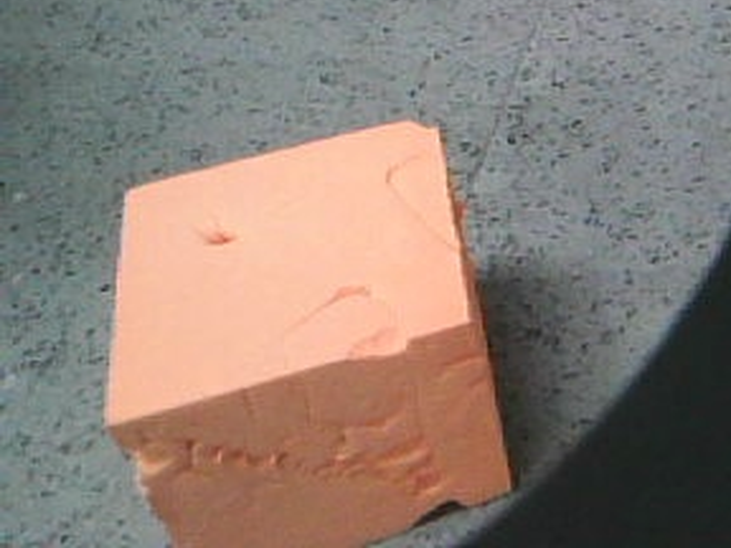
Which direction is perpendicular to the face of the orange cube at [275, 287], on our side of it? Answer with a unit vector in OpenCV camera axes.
x=-0.21, y=-0.63, z=-0.75
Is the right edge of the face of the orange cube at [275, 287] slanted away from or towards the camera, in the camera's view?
Towards the camera.
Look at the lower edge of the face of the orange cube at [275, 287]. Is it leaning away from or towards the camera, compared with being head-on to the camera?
Towards the camera.
